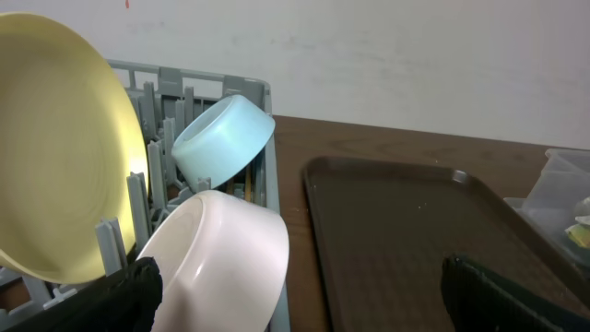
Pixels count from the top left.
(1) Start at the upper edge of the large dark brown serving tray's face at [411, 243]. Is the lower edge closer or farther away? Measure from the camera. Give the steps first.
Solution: Normal (right, down, forward): x=0.16, y=-0.82, z=-0.55
Result: closer
